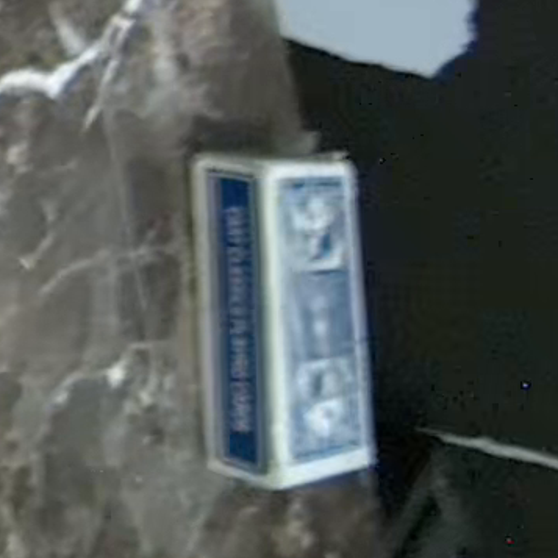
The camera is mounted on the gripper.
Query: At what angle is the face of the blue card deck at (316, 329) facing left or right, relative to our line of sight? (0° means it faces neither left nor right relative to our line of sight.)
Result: 68° right
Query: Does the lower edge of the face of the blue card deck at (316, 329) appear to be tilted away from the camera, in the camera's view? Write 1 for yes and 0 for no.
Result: 1
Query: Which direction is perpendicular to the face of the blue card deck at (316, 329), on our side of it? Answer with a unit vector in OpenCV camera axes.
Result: x=0.91, y=0.11, z=-0.39
